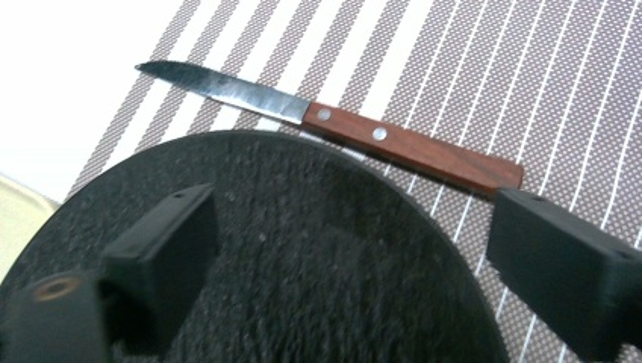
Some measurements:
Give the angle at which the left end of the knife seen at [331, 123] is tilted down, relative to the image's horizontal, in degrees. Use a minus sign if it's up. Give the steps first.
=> Ends: left [138, 59]; right [518, 186]
Result: -19
